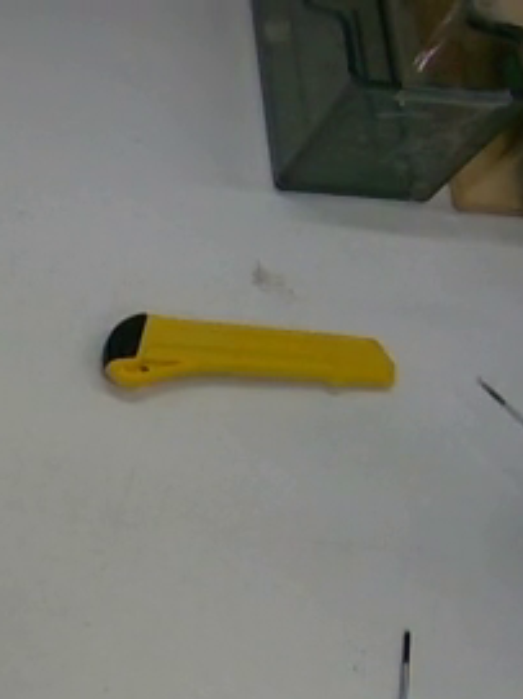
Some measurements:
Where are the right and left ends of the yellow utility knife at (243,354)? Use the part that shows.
(398,365) and (104,344)
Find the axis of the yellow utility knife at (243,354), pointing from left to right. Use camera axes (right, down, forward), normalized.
(0.84, 0.12, 0.53)
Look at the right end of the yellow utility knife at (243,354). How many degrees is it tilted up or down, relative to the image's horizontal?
down by 4 degrees
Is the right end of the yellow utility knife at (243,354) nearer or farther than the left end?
farther
